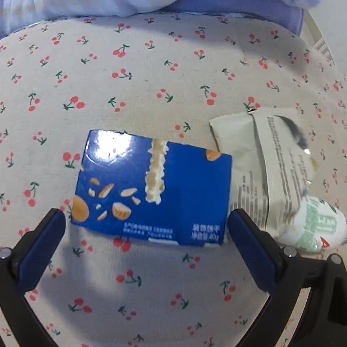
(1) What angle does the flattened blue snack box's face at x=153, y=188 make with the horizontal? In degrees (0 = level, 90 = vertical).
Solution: 0°
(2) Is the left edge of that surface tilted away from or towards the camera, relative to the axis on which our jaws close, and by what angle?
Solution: Towards by 1°
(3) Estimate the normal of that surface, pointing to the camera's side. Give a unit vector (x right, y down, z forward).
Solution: x=0.16, y=-0.17, z=-0.97
